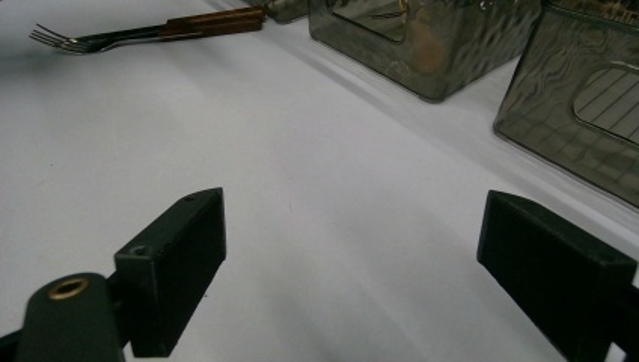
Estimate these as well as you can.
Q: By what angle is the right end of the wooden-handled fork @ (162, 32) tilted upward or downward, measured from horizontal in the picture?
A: 8° upward
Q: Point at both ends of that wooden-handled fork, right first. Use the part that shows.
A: (265, 17) and (36, 49)
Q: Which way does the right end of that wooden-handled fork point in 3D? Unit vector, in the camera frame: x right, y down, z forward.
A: [0.99, -0.16, 0.04]
